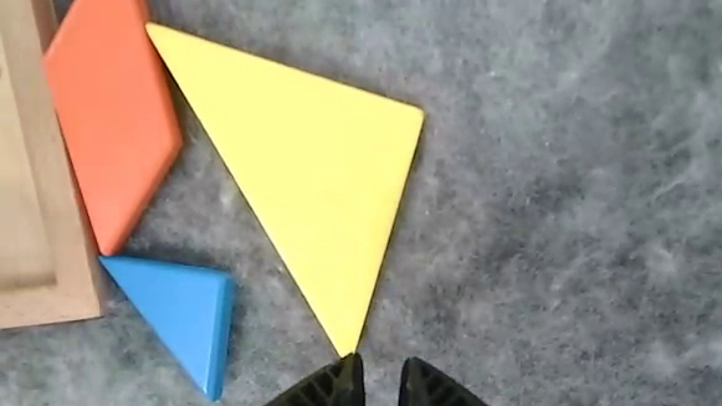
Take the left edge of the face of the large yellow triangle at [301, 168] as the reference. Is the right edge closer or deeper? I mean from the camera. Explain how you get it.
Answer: Normal (right, down, forward): (-0.09, 0.06, -0.99)
Result: Closer
